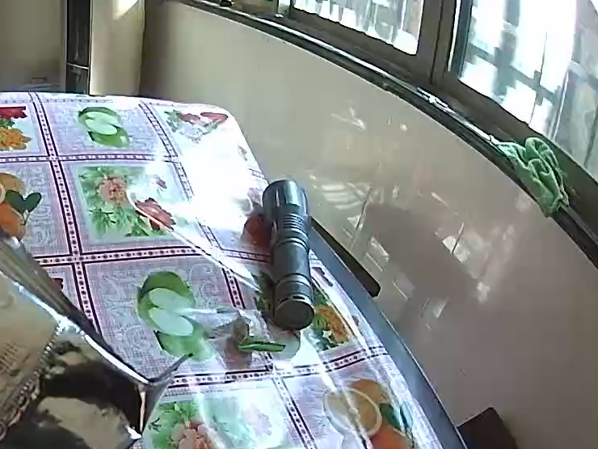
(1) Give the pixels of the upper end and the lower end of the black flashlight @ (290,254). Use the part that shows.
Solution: (281,179) and (293,330)
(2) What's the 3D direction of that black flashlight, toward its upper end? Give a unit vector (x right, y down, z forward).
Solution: x=-0.07, y=-0.65, z=0.76
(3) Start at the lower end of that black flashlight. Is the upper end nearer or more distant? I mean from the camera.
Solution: More distant.
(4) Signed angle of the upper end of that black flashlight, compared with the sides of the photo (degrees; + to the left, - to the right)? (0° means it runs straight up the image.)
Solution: 5
